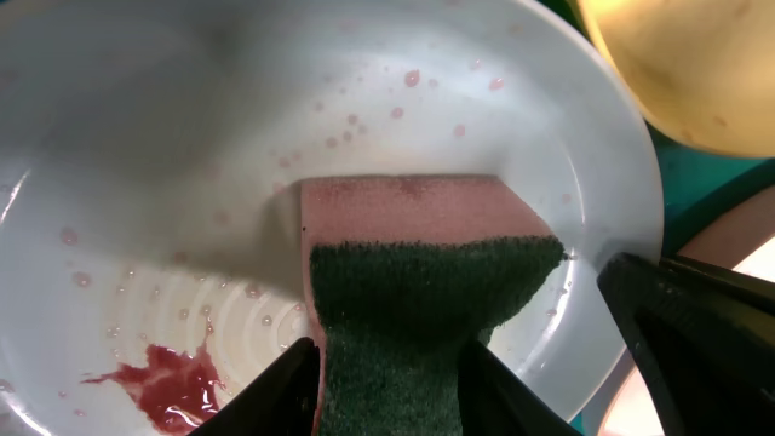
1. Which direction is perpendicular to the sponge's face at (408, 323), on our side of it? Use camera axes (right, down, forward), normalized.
x=0.18, y=0.46, z=-0.87
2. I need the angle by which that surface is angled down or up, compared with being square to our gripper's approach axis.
2 degrees down
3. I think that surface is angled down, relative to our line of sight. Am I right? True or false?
True
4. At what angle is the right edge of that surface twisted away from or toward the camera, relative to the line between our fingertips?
11 degrees away
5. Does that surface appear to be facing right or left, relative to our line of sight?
Right
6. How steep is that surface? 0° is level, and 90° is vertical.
4 degrees
